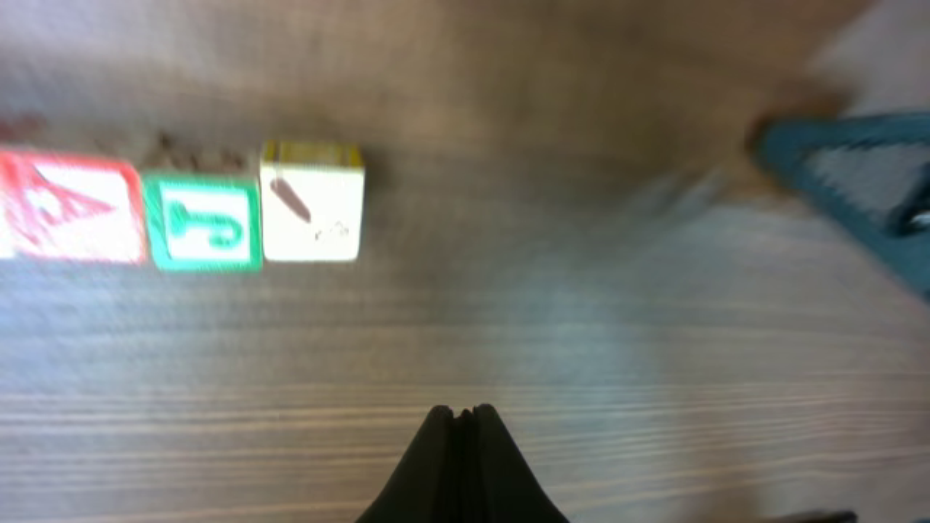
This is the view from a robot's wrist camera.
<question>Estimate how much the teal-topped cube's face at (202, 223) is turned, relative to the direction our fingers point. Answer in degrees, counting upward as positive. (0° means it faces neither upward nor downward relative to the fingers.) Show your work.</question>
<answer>Normal (right, down, forward): [0.26, 0.53, -0.81]
Fingers: [0.00, -0.44, 0.90]
Result: -7</answer>
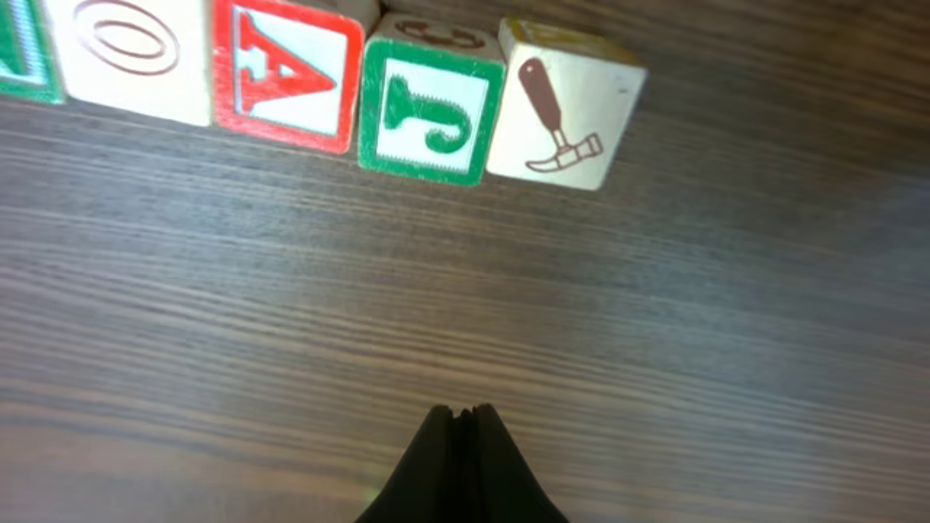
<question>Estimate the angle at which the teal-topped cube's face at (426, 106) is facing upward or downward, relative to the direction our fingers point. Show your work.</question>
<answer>Normal (right, down, forward): [0.00, 0.61, -0.79]
Fingers: [0.00, -0.44, 0.90]
Result: 11 deg down.</answer>
